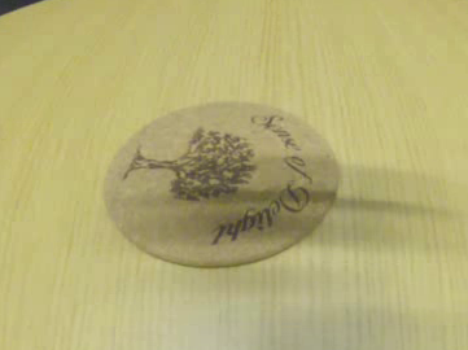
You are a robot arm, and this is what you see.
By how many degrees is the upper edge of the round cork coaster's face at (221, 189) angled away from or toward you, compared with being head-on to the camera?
Away from me by 32 degrees
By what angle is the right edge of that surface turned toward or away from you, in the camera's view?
0 degrees
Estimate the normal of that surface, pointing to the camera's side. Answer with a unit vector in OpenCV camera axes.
x=0.02, y=-0.57, z=-0.82
